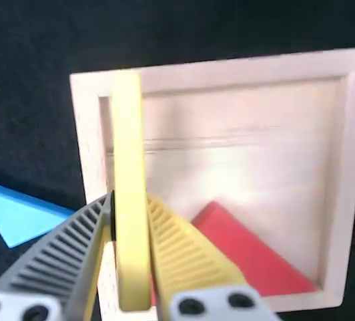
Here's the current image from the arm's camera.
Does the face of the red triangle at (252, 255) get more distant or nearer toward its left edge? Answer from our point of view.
nearer

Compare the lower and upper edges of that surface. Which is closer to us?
the upper edge

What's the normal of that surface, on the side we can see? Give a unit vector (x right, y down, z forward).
x=0.08, y=0.32, z=-0.95

